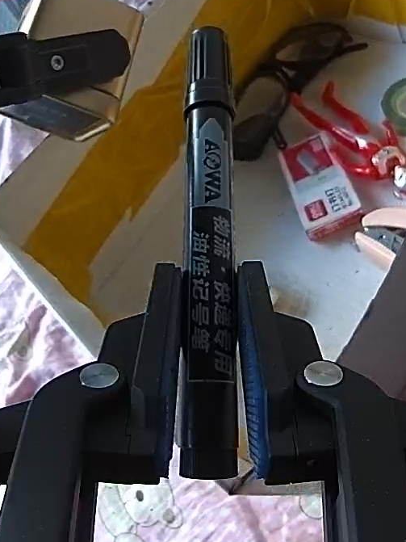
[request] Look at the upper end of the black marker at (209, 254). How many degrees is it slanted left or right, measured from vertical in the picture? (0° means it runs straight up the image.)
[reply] 0°.
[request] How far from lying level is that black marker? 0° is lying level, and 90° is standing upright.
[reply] 6°.
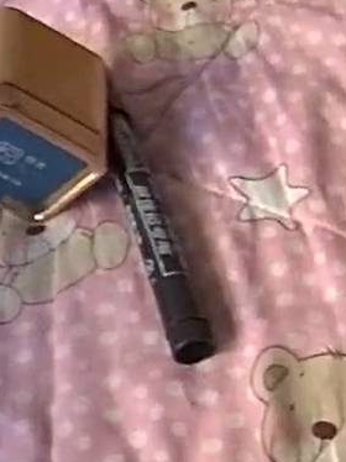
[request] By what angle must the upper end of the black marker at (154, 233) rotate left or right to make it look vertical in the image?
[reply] Turn it right by 19°.
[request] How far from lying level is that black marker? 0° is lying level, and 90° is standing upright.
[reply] 1°.
